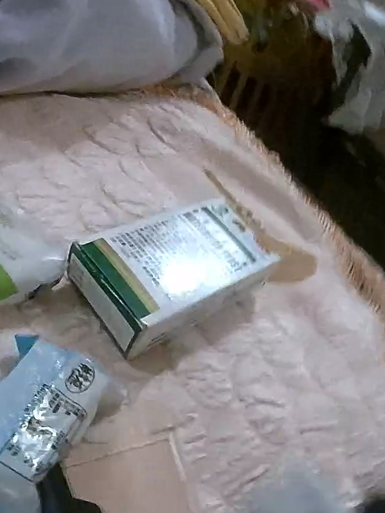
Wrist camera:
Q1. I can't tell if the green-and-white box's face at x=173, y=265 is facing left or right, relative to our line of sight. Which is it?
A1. Right

